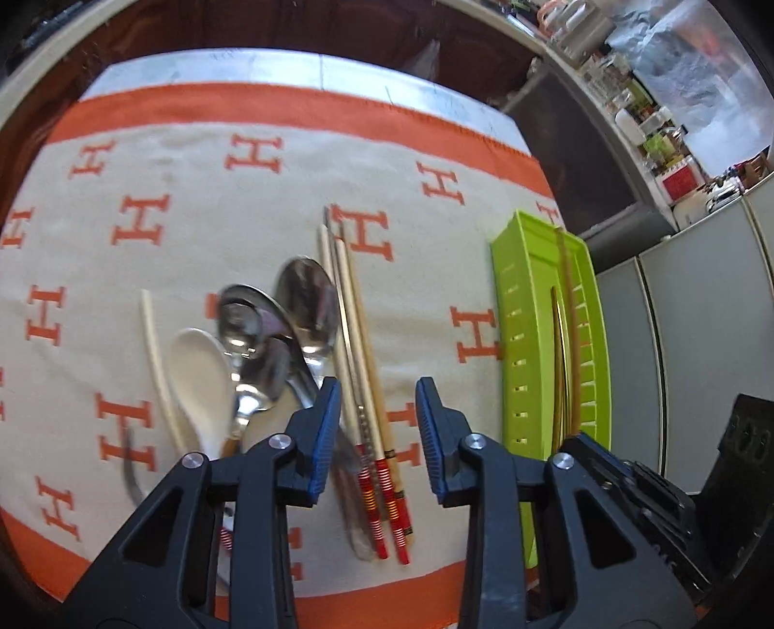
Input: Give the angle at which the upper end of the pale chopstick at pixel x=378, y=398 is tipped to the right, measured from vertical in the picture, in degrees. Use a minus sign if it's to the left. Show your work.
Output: Ends: upper x=347, y=246; lower x=412, y=545
Result: -12
